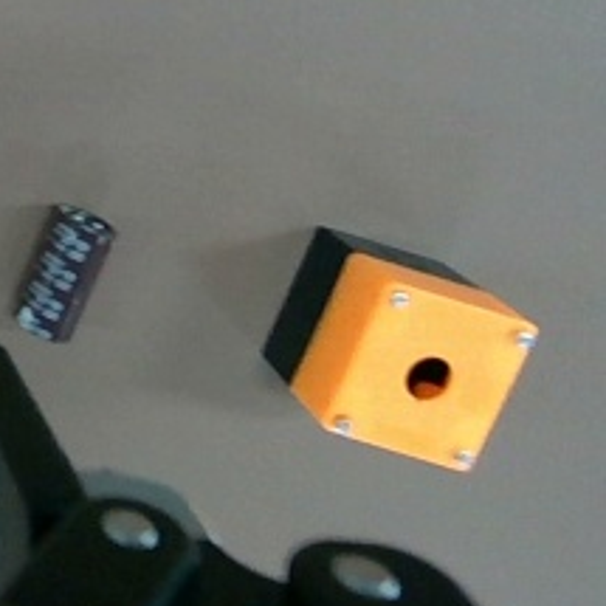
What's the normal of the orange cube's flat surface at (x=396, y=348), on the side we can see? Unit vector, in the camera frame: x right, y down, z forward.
(0.42, 0.41, -0.81)
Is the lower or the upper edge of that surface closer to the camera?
Upper.
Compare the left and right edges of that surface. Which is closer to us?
Left.
